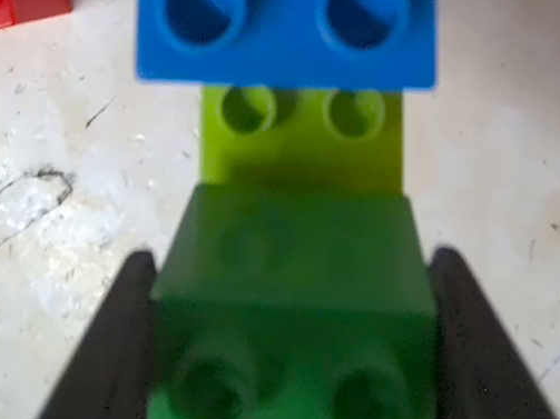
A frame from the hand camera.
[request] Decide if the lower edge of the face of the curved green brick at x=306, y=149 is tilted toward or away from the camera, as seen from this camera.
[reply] away from the camera
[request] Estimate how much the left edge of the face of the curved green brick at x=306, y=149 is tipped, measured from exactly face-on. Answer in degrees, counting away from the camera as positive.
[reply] 2
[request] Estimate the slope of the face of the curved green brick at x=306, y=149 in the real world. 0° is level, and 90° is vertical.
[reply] 7 degrees
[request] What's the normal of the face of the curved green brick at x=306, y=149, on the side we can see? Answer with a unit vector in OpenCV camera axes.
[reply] x=-0.07, y=0.40, z=-0.91
